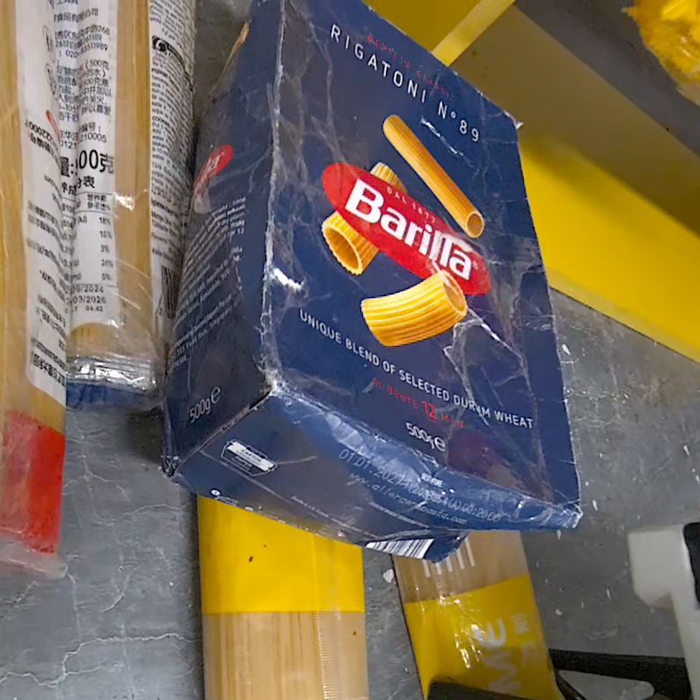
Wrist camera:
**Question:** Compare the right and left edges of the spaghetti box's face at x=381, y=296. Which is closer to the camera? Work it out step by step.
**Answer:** Normal (right, down, forward): x=0.64, y=-0.45, z=-0.62
Result: the left edge

